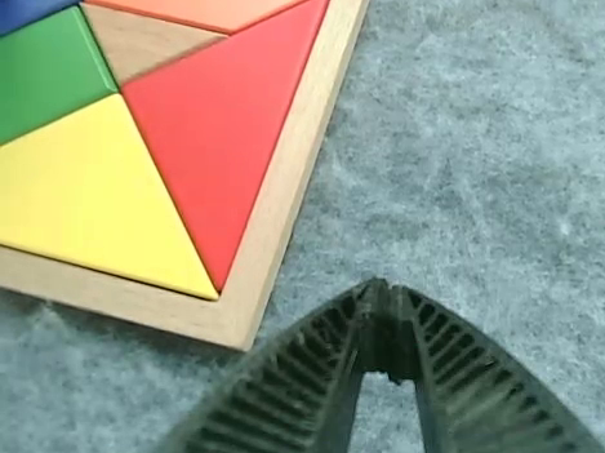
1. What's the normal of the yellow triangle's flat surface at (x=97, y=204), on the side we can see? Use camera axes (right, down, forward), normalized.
x=-0.17, y=-0.27, z=-0.95
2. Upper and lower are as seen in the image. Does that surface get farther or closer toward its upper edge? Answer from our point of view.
Farther.
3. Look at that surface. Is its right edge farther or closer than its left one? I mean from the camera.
Closer.
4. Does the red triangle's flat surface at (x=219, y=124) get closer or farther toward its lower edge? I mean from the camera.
Closer.
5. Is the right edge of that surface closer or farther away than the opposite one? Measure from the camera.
Closer.
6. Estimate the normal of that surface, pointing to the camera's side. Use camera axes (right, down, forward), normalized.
x=-0.14, y=-0.28, z=-0.95
